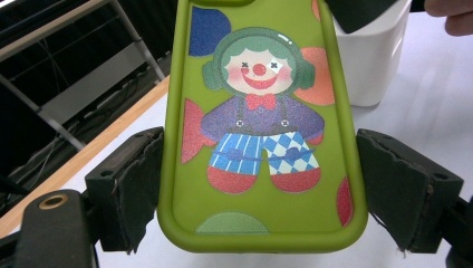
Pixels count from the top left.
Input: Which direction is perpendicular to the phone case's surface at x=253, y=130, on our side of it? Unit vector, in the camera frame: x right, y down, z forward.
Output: x=0.02, y=-0.33, z=-0.94
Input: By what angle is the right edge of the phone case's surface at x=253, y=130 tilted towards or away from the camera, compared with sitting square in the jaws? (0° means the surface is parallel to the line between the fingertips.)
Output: away by 1 degree
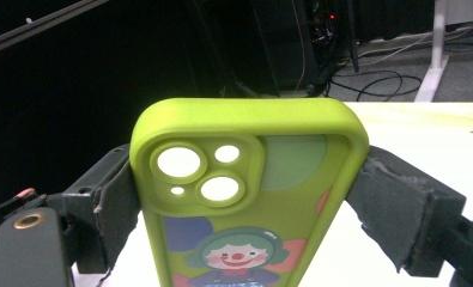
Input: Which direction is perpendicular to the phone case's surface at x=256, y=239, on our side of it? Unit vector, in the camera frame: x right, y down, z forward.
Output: x=0.12, y=0.57, z=-0.81
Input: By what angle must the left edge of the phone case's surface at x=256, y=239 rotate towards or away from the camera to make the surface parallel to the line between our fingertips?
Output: turn it away from the camera by 4 degrees
